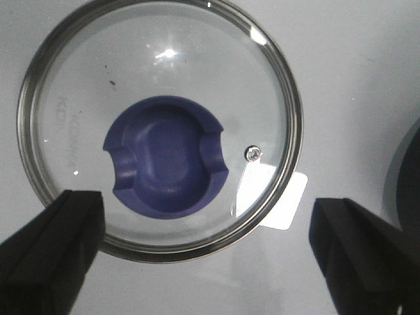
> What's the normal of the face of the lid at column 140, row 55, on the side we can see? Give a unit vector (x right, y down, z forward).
[0.12, 0.28, -0.95]
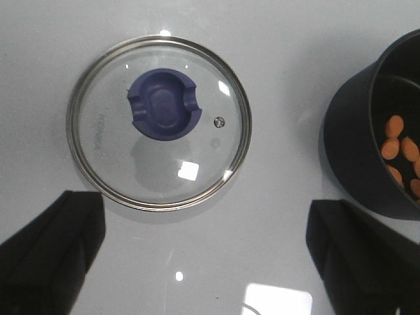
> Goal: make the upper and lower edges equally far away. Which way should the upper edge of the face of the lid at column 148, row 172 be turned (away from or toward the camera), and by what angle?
turn it toward the camera by 6°
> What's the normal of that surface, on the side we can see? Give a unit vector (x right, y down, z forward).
[0.16, -0.15, -0.98]
